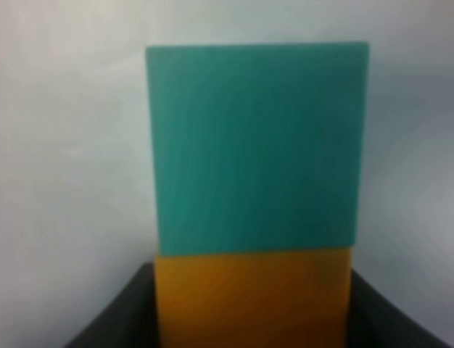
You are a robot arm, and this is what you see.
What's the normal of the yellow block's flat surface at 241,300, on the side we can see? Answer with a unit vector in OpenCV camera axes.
x=0.11, y=0.22, z=-0.97
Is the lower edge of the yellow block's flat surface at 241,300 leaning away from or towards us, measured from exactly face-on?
away
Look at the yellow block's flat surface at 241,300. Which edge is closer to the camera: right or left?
left
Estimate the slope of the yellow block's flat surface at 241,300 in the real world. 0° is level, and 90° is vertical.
2 deg
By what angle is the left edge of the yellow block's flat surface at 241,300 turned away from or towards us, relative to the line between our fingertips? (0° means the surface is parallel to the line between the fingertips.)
4 deg towards
